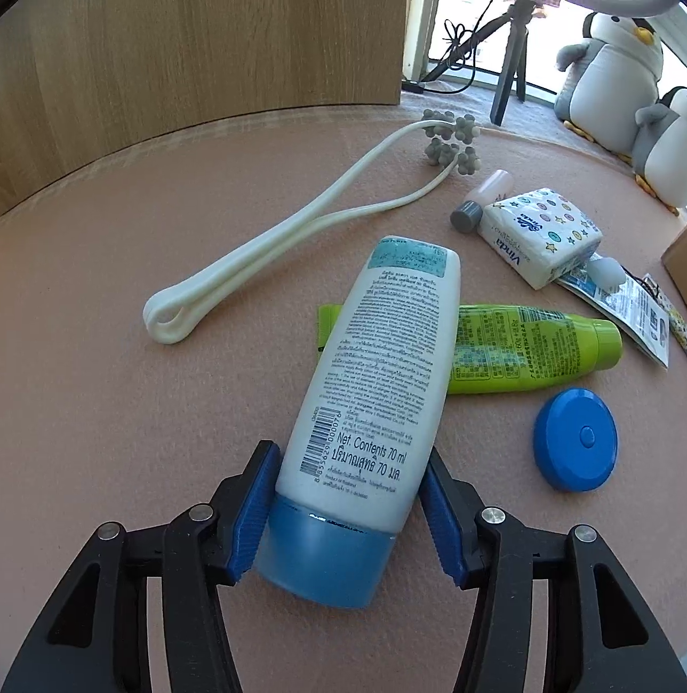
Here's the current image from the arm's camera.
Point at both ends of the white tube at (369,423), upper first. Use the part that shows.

(420,240) and (310,601)

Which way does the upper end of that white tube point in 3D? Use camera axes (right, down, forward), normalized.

(0.30, -0.89, 0.34)

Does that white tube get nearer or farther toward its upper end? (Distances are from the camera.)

Farther

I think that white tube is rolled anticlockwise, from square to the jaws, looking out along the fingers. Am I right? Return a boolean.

False

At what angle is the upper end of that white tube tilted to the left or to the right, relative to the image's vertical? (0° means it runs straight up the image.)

To the right by 17°

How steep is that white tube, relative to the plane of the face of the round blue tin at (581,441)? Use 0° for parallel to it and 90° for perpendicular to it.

5°

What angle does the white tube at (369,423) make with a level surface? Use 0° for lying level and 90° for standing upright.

6°

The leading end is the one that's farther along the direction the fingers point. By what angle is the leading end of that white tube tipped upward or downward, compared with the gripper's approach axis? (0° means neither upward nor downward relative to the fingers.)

Upward by 57°

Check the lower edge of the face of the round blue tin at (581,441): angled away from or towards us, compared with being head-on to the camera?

Towards us

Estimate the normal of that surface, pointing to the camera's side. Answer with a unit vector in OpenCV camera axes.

(0.01, -0.44, -0.90)

